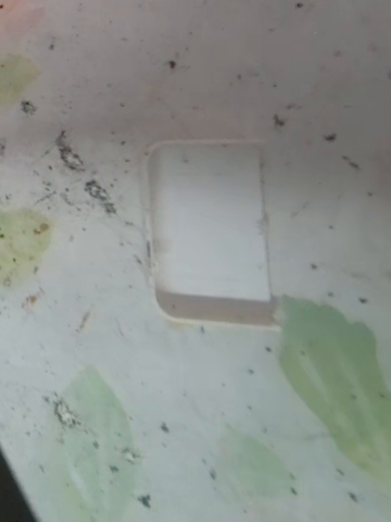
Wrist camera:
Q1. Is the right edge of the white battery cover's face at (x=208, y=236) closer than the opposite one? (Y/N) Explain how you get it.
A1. Normal (right, down, forward): x=0.20, y=0.18, z=-0.96
Result: N

